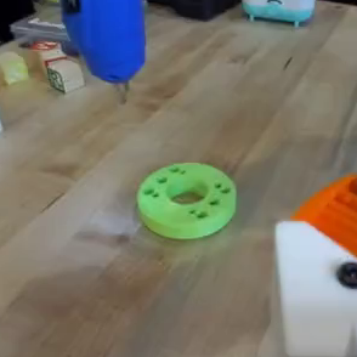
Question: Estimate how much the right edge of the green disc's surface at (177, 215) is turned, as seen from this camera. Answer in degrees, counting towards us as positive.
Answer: 6

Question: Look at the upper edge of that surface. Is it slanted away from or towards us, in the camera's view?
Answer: away

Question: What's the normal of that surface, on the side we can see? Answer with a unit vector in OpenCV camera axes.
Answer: x=-0.07, y=-0.77, z=-0.63

